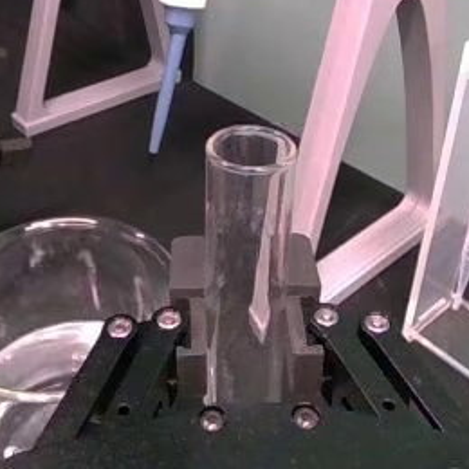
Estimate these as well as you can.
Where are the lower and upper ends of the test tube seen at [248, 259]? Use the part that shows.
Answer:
[244, 405] and [251, 126]
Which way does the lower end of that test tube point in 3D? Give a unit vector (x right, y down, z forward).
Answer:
x=-0.03, y=0.91, z=0.41
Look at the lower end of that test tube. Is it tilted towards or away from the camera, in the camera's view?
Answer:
Away.
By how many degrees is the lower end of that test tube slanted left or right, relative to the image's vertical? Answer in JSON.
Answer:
{"direction": "left", "degrees": 1}
